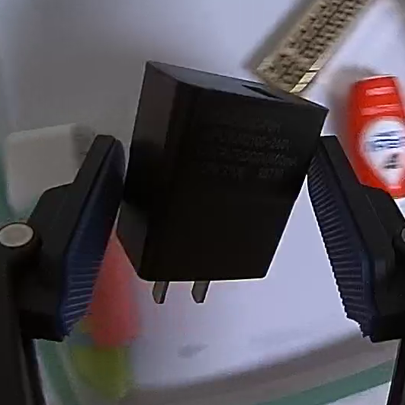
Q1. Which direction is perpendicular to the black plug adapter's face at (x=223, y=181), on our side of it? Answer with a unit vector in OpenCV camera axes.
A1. x=0.29, y=0.44, z=-0.85

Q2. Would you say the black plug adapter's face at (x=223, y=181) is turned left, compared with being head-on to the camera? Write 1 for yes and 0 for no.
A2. 0

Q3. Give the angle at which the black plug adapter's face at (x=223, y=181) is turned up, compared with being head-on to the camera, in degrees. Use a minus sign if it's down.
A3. -25

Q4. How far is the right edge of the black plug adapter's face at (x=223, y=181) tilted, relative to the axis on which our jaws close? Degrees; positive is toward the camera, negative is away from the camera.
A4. -18

